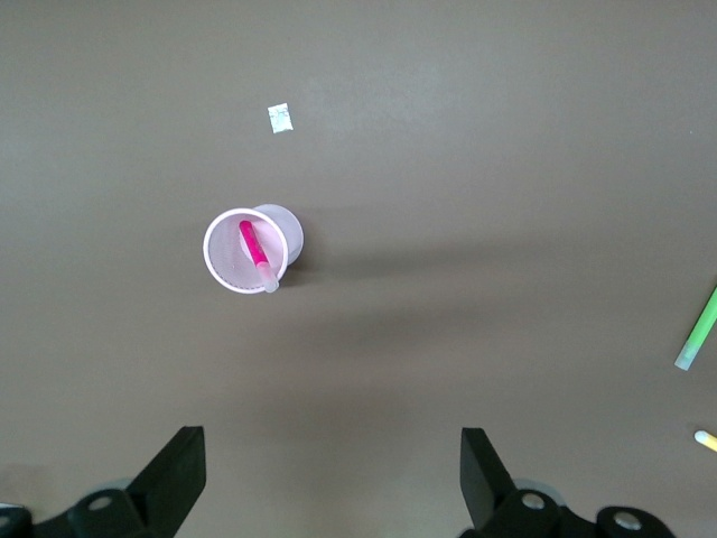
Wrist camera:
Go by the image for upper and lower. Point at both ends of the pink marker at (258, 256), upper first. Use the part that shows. (242, 220) and (274, 291)
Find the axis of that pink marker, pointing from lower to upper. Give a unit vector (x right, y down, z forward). x=-0.41, y=-0.59, z=0.70
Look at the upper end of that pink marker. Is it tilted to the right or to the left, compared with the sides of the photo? left
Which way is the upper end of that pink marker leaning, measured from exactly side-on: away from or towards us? away
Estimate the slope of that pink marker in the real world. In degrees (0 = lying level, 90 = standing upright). 51°
